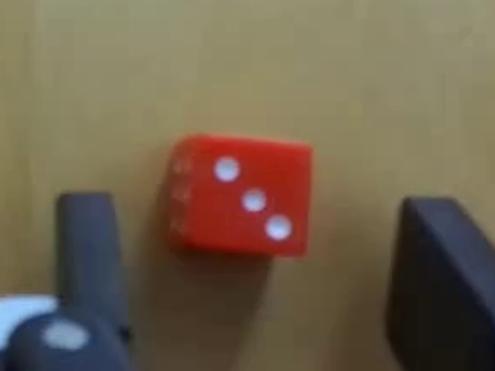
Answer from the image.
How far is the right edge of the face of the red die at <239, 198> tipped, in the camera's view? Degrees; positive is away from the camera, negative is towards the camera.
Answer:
11
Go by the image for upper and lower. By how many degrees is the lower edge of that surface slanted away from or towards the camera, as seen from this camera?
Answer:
Towards the camera by 6°
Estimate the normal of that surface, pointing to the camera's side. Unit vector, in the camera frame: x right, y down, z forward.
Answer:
(0.19, -0.11, -0.98)
